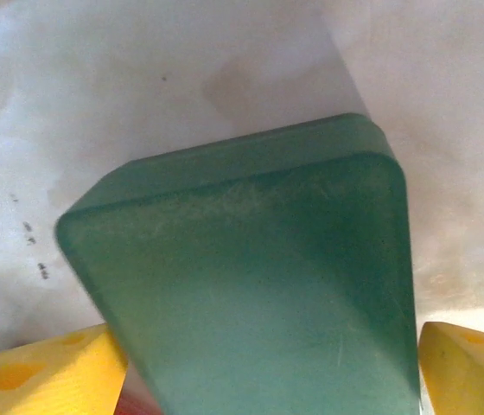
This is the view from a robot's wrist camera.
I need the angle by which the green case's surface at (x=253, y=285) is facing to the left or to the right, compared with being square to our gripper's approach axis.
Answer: Left by 3 deg.
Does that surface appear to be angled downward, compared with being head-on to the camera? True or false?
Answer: True.
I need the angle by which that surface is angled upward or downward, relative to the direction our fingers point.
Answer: Down by 1 deg.
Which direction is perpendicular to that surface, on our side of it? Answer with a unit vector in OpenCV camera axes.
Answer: (-0.13, 0.44, -0.89)
